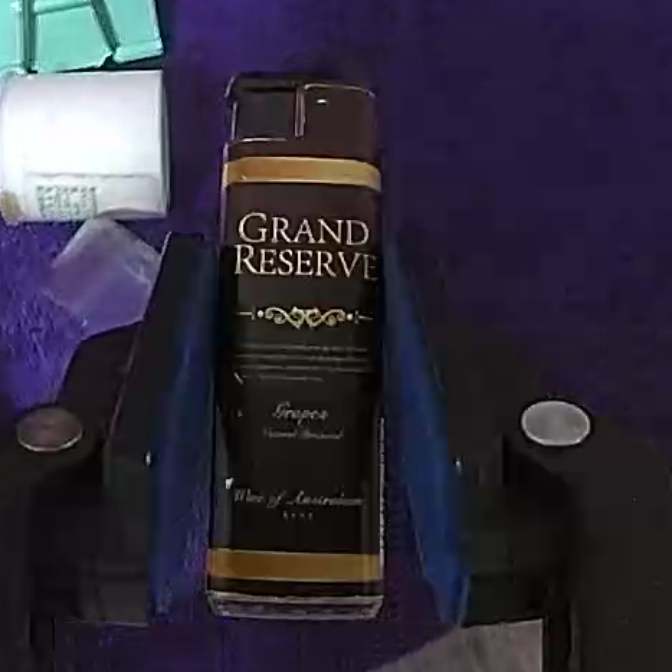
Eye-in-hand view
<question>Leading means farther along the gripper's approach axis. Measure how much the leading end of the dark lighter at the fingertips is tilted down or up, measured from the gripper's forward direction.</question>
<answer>46 degrees up.</answer>
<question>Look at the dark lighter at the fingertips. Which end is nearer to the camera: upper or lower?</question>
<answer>Lower.</answer>
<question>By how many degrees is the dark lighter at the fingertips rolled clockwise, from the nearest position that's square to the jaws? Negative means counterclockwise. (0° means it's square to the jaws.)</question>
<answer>0</answer>
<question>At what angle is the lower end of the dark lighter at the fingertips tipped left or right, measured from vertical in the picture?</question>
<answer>0 degrees.</answer>
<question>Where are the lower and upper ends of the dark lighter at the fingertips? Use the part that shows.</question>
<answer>(298, 619) and (296, 75)</answer>
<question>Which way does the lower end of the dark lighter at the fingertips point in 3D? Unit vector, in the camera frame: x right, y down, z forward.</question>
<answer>(0.02, 0.99, -0.15)</answer>
